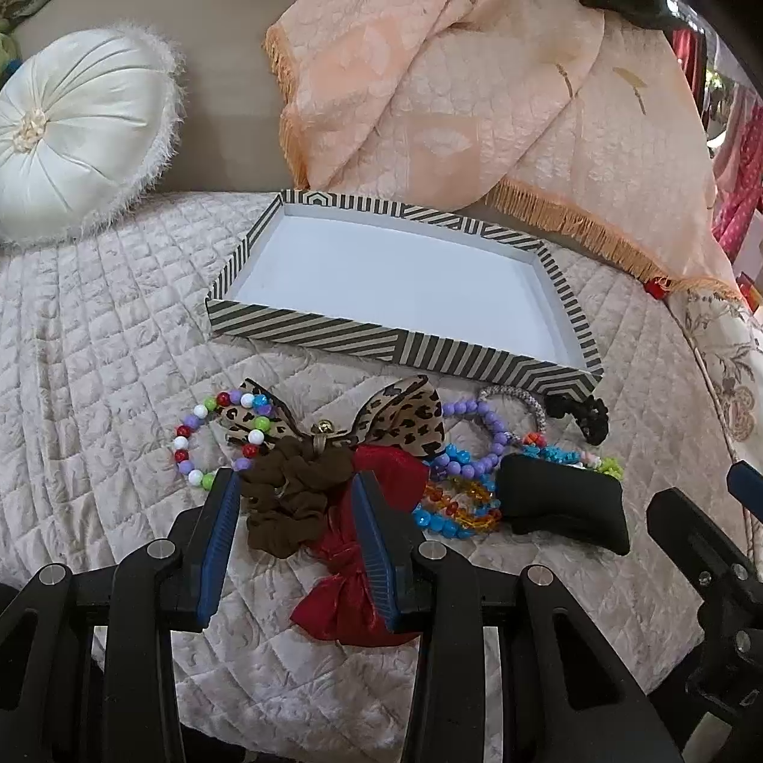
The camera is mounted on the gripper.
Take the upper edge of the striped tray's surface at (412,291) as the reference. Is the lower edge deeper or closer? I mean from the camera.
closer
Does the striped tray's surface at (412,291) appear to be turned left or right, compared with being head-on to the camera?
right
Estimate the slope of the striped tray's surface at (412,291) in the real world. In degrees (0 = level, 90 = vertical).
1°
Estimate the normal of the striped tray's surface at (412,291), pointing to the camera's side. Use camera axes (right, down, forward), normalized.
(0.18, -0.62, -0.77)
